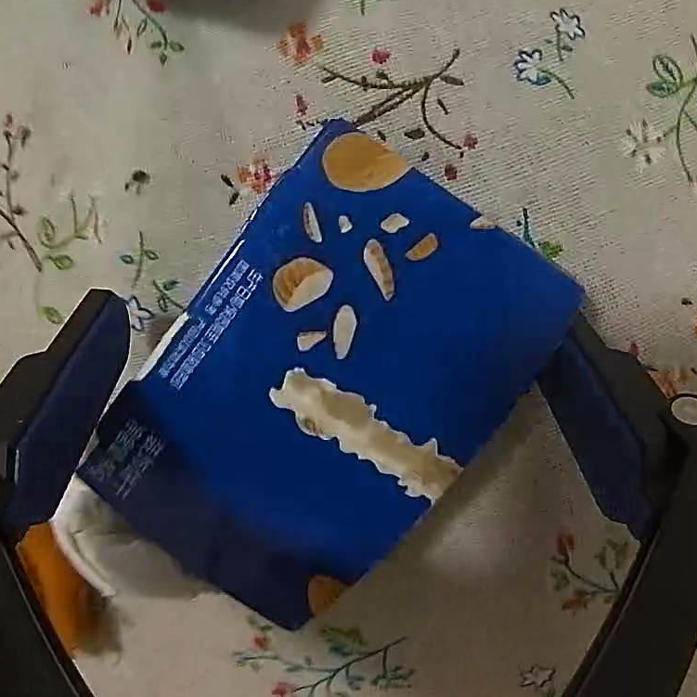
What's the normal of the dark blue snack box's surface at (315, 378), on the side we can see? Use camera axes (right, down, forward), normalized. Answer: [-0.07, 0.11, -0.99]
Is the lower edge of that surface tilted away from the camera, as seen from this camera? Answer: Yes
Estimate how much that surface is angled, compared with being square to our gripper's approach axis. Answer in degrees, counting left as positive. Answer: 7
